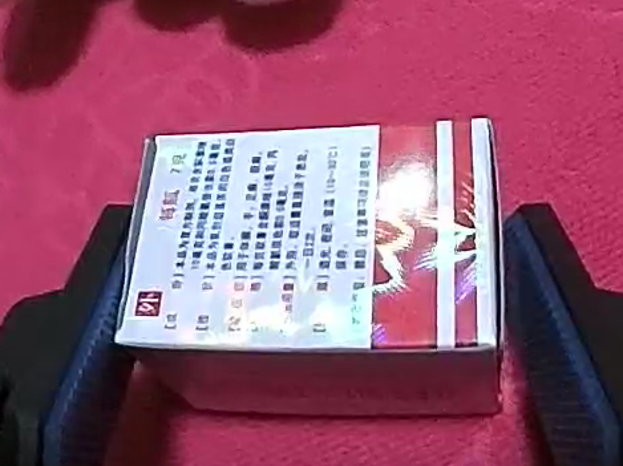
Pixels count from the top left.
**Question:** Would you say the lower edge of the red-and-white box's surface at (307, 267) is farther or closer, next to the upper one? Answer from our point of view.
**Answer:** Closer

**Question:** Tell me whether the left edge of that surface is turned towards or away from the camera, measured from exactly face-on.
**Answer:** Away from the camera

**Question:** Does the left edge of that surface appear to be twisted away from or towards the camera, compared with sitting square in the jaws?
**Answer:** Away from the camera

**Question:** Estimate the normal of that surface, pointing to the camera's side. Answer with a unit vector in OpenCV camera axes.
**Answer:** [-0.18, -0.44, -0.88]

